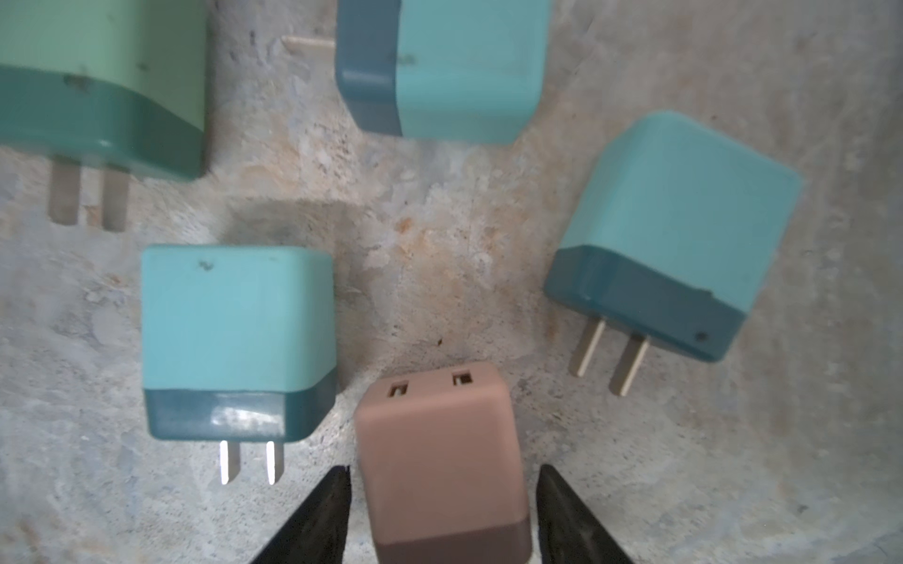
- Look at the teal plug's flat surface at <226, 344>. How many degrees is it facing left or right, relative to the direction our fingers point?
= Right by 3°.
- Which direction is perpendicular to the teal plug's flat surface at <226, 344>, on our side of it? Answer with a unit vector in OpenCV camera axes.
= (0.10, 0.04, -0.99)
